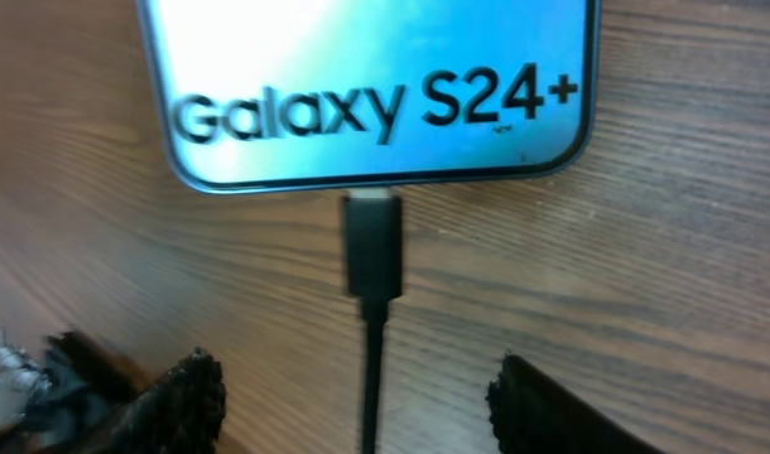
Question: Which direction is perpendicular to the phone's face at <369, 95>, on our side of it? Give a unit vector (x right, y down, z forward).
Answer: [-0.08, 0.26, -0.96]

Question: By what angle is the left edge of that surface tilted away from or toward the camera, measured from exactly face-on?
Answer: away from the camera by 7°

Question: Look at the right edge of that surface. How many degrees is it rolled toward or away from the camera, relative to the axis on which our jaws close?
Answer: toward the camera by 7°

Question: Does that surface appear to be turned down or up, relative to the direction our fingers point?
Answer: up

